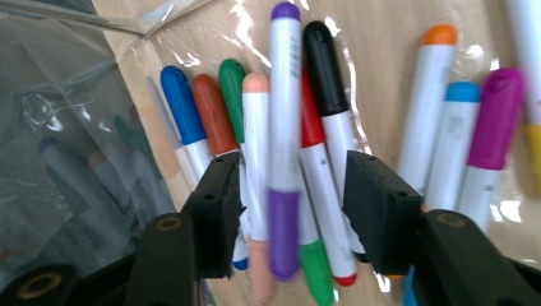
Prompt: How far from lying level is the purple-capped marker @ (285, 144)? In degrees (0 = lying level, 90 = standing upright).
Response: 7 degrees

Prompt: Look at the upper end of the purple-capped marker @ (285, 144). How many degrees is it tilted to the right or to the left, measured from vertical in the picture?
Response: 1 degree to the right

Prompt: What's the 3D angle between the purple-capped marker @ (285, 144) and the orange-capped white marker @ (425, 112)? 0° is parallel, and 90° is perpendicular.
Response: 9 degrees

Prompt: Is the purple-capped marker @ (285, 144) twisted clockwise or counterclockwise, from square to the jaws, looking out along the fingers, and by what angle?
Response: 0 degrees

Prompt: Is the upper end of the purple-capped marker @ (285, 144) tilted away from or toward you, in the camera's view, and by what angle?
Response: 6 degrees toward me

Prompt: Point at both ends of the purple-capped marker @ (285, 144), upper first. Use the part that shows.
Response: (288, 3) and (282, 280)

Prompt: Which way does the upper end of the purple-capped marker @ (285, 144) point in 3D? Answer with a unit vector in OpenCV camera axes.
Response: x=0.01, y=-0.99, z=-0.12

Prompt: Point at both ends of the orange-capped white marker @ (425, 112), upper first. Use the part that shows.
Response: (444, 24) and (407, 191)

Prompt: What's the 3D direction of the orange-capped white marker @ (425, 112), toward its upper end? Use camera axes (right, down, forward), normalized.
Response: x=0.08, y=-0.96, z=-0.26

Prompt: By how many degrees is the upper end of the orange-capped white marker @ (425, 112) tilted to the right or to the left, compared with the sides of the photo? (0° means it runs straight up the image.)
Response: 13 degrees to the right

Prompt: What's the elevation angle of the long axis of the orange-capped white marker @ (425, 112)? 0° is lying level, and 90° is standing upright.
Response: 1 degree

